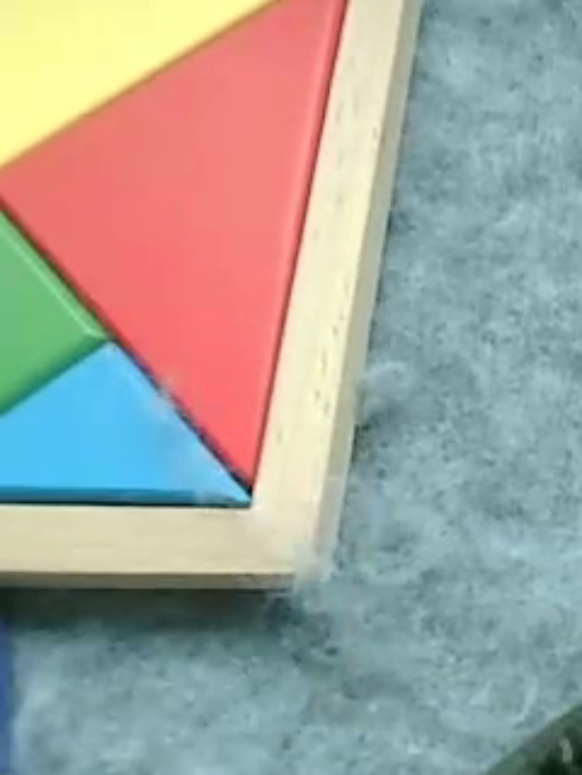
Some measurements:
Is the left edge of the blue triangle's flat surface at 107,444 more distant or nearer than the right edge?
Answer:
more distant
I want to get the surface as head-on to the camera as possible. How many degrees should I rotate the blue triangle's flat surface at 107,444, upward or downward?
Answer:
turn it 25 deg down
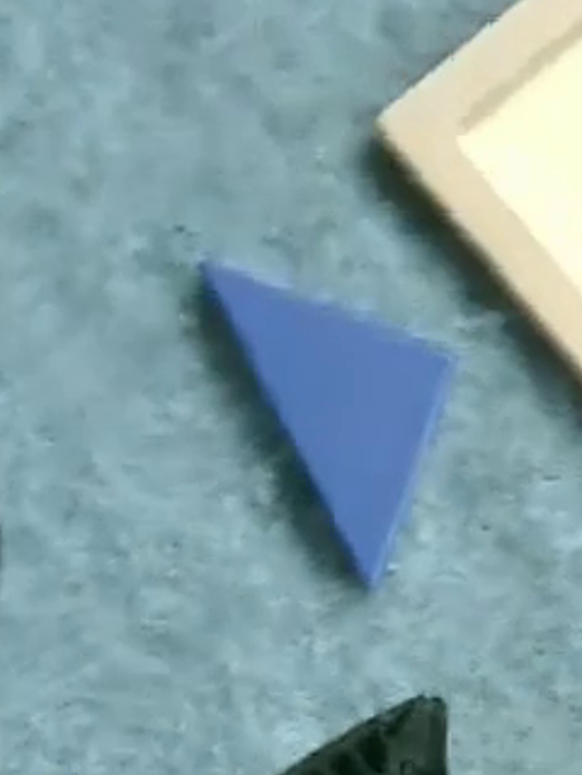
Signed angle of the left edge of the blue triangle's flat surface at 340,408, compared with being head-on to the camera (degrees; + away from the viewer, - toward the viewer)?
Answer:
3
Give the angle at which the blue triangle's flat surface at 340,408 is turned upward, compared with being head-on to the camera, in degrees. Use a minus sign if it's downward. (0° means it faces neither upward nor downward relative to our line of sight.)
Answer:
5
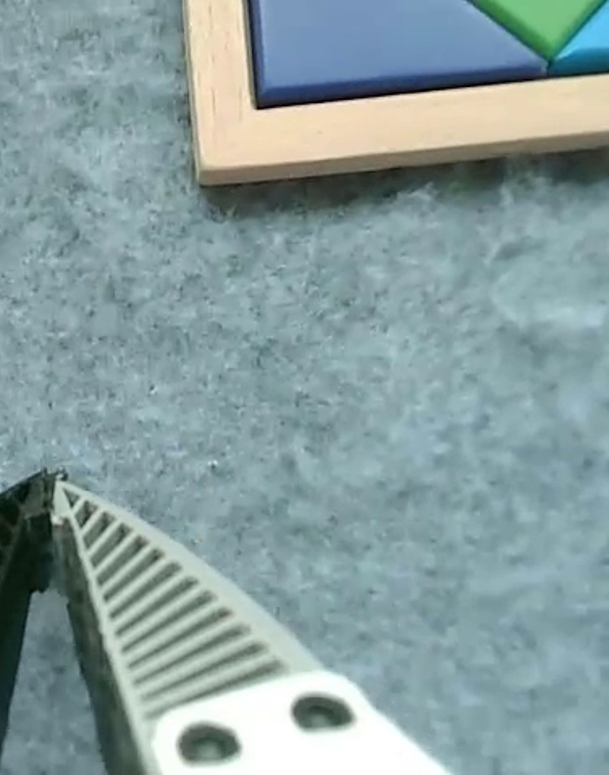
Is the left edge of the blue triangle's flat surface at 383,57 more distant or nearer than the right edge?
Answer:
nearer
